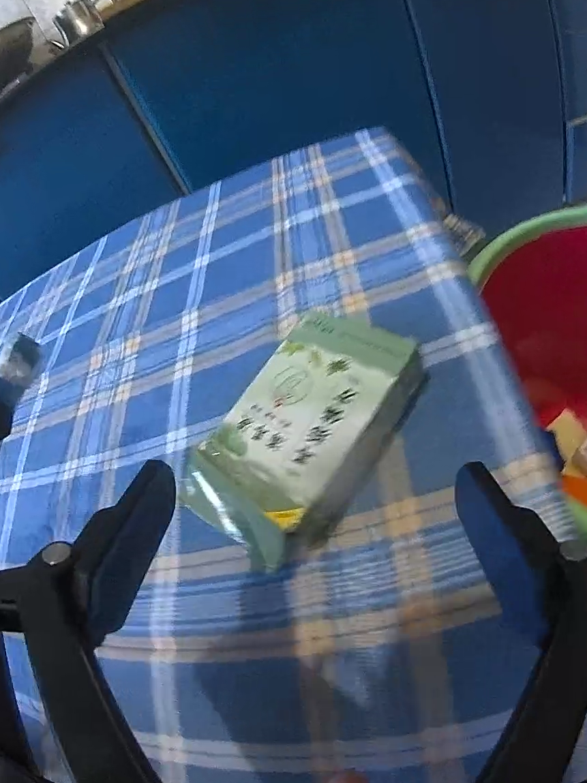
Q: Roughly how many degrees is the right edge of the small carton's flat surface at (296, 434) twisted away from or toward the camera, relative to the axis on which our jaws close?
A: 21 degrees toward
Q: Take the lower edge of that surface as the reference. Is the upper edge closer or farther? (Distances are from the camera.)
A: Farther
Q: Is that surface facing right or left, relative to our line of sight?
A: Left
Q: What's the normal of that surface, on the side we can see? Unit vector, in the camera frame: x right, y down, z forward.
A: [-0.39, -0.50, -0.77]
